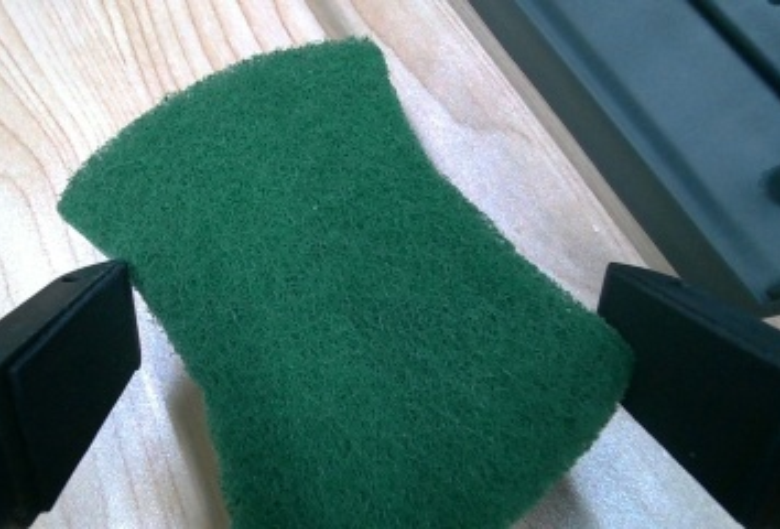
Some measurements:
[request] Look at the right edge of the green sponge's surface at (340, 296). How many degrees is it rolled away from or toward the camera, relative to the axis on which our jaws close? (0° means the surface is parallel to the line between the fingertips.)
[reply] toward by 5°
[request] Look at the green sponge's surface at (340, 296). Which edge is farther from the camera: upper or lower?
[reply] upper
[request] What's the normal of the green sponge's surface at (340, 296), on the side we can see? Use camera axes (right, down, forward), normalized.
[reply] [0.05, -0.29, -0.96]
